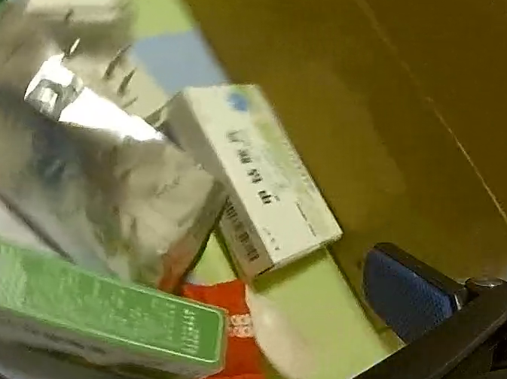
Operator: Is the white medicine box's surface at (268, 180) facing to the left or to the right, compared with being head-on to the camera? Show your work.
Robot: Normal (right, down, forward): [0.53, -0.44, -0.73]
Result: To the right.
